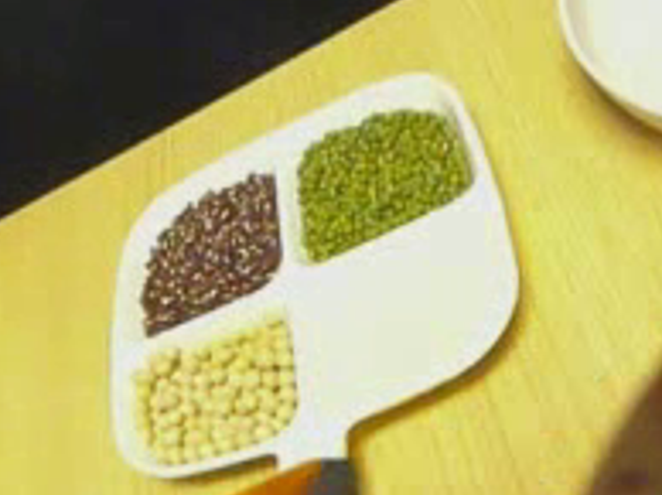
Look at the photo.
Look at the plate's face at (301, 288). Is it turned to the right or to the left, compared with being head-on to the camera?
left

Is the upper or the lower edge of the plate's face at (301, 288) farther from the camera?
upper

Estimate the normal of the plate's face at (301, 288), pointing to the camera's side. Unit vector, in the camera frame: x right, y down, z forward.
x=-0.54, y=-0.56, z=-0.63

